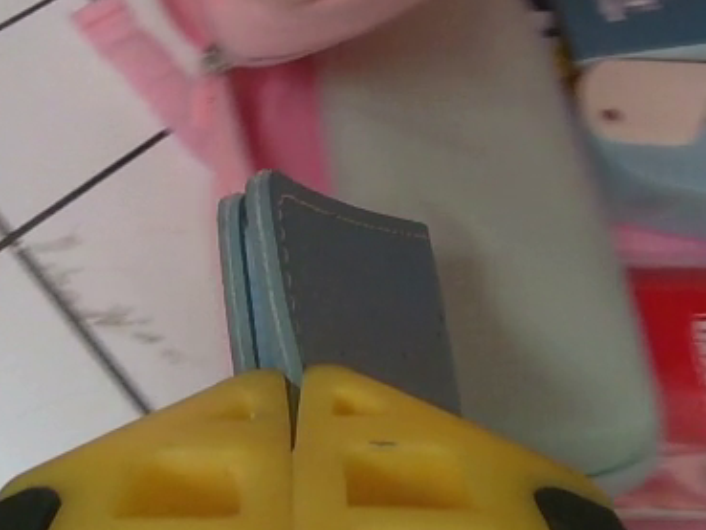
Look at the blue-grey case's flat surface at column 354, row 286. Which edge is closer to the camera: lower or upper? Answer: Lower.
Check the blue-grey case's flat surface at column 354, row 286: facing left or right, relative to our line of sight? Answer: Right.
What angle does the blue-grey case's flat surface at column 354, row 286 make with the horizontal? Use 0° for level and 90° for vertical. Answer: 49 degrees.
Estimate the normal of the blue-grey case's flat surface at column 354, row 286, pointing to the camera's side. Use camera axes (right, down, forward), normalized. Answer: (0.82, -0.34, -0.46)
